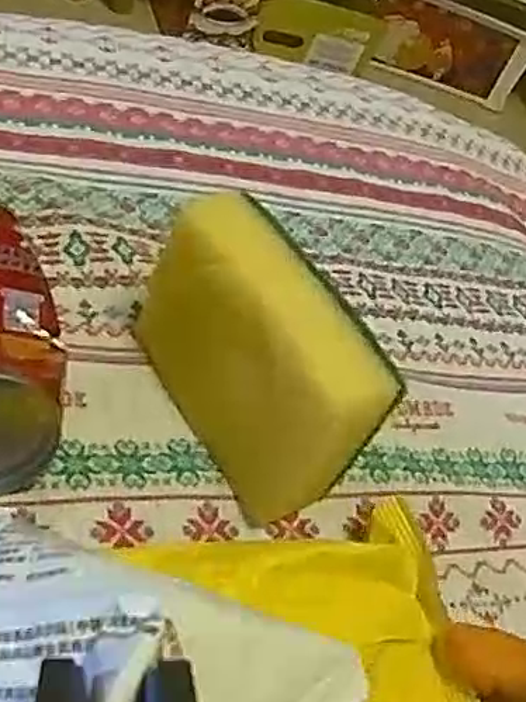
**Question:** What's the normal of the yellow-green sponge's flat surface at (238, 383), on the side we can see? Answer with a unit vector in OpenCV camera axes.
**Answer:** [-0.74, 0.20, -0.64]

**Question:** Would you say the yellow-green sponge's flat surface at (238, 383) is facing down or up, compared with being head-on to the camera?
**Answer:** down

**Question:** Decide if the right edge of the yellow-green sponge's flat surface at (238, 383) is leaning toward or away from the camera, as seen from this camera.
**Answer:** toward

